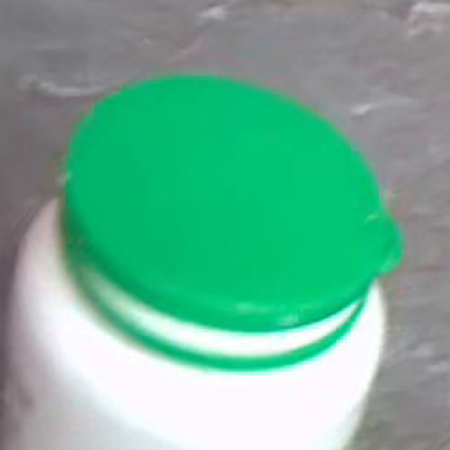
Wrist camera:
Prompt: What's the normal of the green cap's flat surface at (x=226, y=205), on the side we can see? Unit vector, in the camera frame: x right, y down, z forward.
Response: [0.14, -0.56, -0.81]

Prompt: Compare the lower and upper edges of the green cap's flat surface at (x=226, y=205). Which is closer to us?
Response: lower

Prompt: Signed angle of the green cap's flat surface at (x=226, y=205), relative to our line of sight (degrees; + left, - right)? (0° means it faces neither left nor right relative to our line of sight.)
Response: -10

